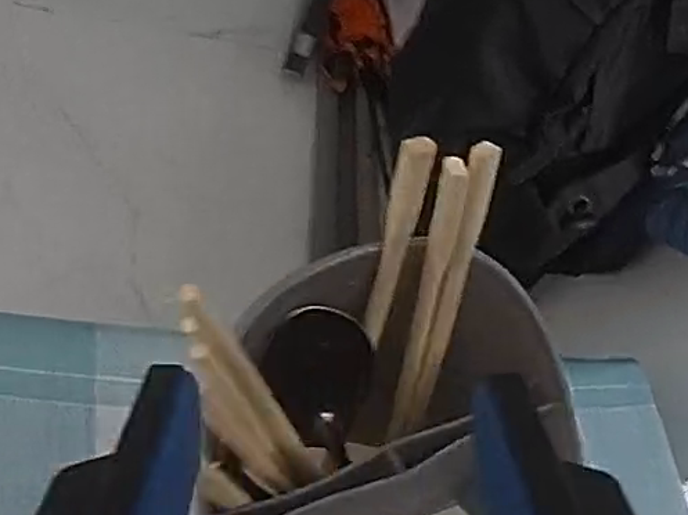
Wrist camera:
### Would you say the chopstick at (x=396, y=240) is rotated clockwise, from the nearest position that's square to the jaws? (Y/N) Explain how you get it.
Ends: lower (x=369, y=344); upper (x=423, y=136)
Axis, upper to lower (right, down, forward): (-0.16, 0.75, 0.65)
Fingers: (-0.03, -0.34, 0.94)
Result: Y

